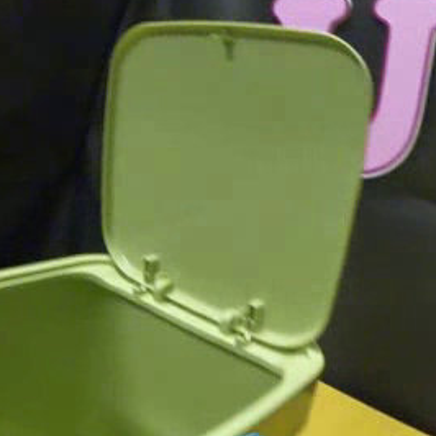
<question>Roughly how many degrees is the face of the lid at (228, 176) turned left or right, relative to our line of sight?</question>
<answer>left by 37 deg</answer>
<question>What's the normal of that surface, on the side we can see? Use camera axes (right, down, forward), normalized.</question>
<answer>(-0.62, 0.18, -0.77)</answer>
